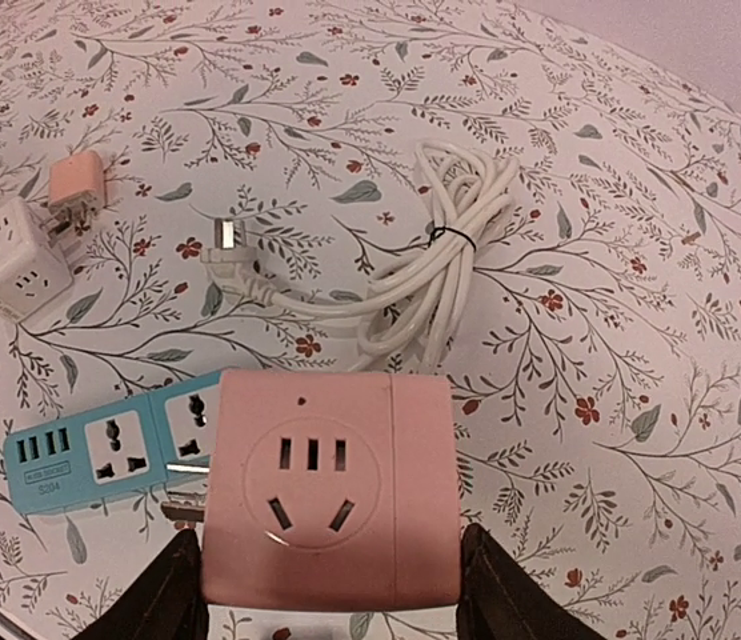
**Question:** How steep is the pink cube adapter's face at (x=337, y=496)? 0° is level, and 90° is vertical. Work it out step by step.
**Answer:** Normal (right, down, forward): (0.10, -0.52, -0.85)
Up: (0.08, -0.36, -0.93)
Result: 10 degrees

